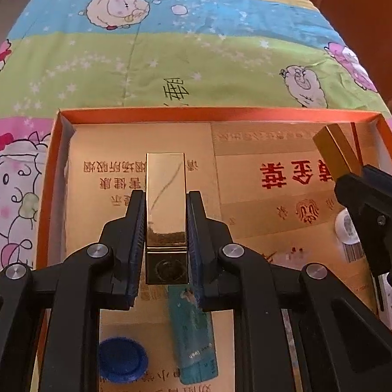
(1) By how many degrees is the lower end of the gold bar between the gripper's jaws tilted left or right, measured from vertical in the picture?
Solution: 1° right
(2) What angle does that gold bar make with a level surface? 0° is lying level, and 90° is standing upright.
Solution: 7°
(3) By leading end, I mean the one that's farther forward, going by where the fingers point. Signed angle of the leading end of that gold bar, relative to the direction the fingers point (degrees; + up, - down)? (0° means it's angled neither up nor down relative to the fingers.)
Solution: 45
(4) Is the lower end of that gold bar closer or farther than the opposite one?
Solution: Closer
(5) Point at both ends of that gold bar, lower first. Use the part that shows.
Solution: (x=168, y=284) and (x=164, y=153)
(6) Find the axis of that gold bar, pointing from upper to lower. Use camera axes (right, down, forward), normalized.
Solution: [0.06, 0.97, -0.25]
